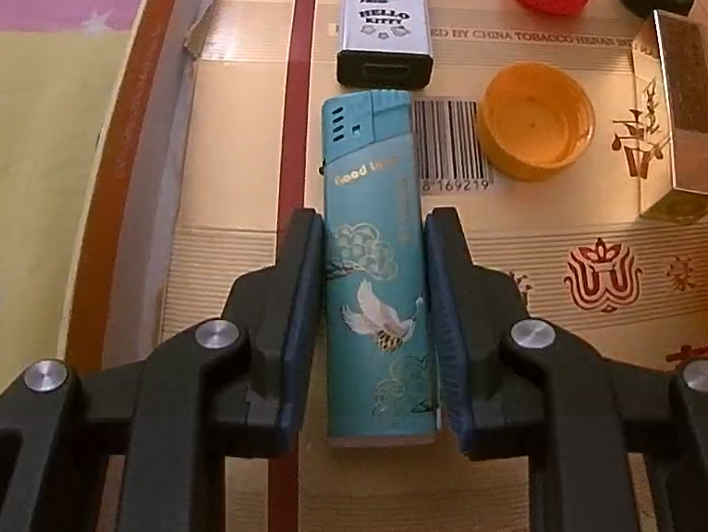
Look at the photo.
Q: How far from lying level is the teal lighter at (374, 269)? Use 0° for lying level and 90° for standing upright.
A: 3°
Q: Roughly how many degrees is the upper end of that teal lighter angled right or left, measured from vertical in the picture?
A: left by 4°
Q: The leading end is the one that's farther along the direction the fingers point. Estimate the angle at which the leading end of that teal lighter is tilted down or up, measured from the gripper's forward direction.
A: up by 40°
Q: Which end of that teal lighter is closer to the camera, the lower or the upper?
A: lower
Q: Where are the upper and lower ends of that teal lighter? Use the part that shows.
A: (363, 89) and (385, 447)
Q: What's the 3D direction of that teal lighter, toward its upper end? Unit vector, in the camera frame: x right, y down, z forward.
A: (-0.04, -0.96, 0.28)
